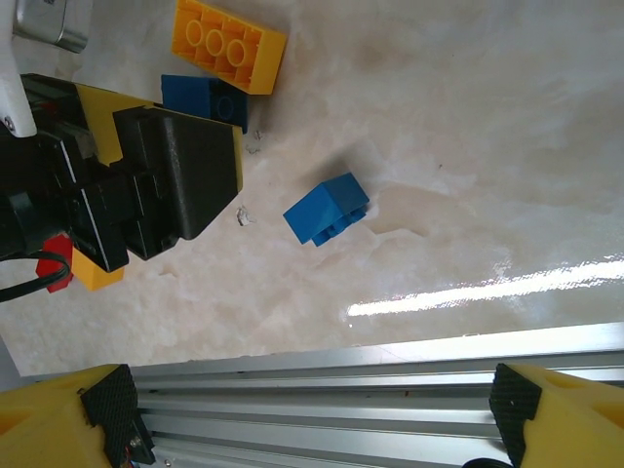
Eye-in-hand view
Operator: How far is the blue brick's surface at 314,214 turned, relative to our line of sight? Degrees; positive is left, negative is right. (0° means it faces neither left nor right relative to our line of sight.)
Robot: 33
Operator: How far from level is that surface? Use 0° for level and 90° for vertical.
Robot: 1 degree
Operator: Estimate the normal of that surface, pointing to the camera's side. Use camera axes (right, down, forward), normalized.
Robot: x=-0.54, y=0.28, z=-0.79
